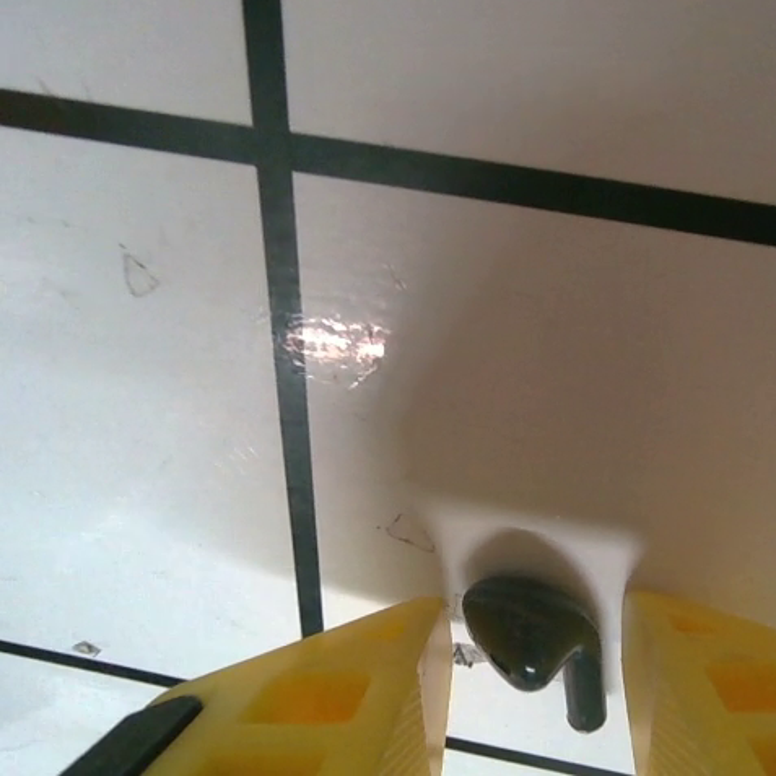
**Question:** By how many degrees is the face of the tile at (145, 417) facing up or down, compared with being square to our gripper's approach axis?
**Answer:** 4 degrees down

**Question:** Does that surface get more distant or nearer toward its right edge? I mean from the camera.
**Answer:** nearer

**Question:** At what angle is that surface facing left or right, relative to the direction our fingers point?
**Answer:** 8 degrees left

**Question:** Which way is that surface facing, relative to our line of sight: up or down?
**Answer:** down

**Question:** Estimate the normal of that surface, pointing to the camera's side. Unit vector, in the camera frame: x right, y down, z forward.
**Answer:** (-0.31, 0.50, -0.81)

